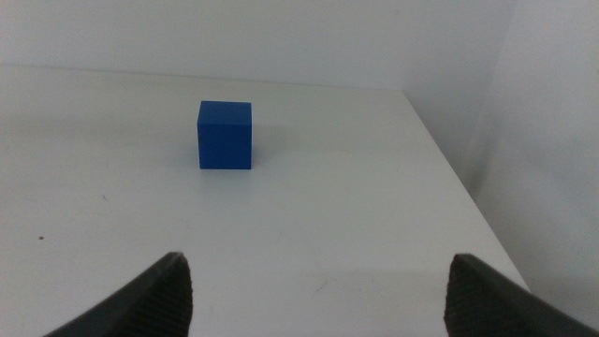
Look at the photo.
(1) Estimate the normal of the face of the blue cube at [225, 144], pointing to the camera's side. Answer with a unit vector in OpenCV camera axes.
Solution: x=0.10, y=0.56, z=-0.83
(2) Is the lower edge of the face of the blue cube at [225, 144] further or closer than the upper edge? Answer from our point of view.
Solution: further
